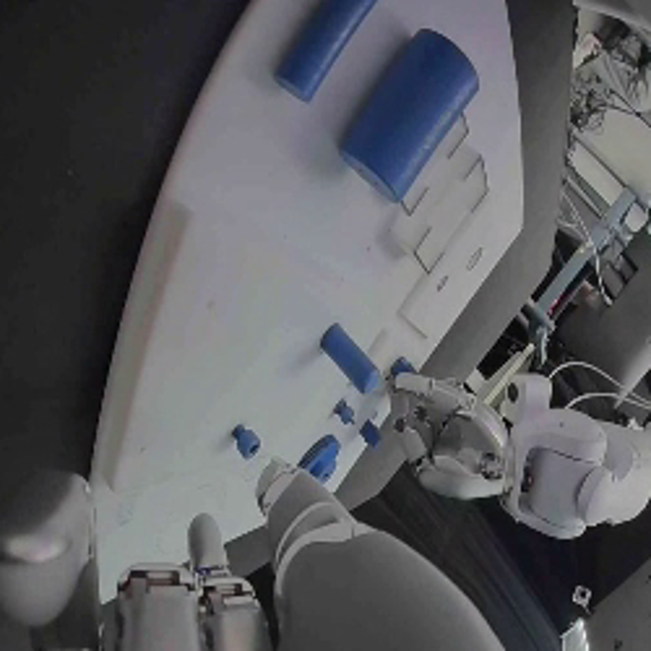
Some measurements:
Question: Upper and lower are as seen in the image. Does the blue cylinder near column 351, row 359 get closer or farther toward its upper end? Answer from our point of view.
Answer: Farther.

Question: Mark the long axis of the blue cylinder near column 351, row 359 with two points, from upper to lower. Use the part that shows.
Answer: column 325, row 332 and column 376, row 387

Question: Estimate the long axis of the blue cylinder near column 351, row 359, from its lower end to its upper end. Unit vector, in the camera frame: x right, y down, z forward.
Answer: [-0.68, -0.57, 0.46]

